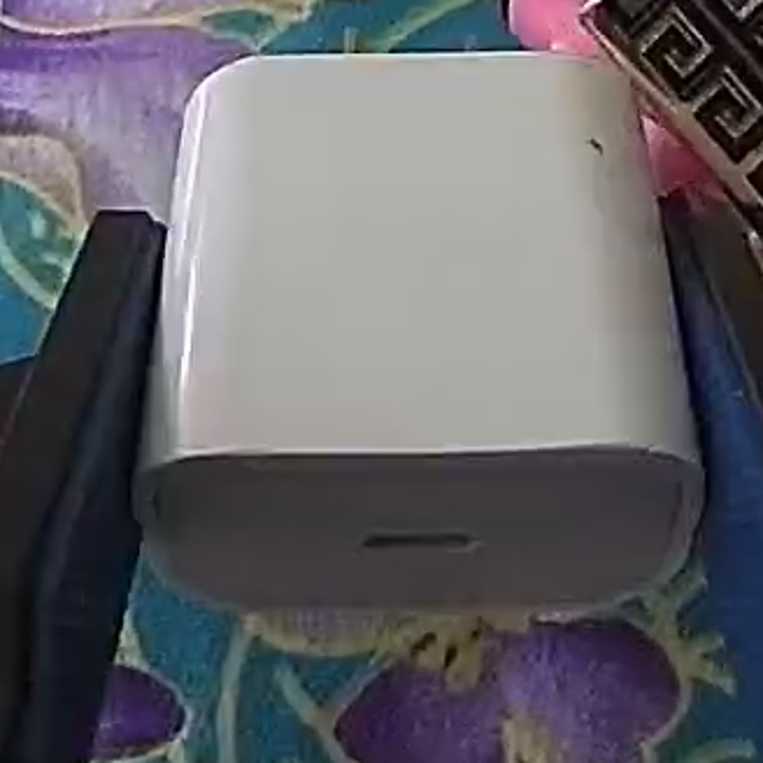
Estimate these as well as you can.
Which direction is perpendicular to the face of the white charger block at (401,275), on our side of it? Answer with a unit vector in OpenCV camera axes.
[-0.08, -0.51, -0.86]

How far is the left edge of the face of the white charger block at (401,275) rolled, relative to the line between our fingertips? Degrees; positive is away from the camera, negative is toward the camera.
4

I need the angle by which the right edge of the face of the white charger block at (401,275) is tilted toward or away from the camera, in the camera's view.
5° toward.

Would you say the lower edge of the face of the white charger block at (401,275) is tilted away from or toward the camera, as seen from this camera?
Toward.

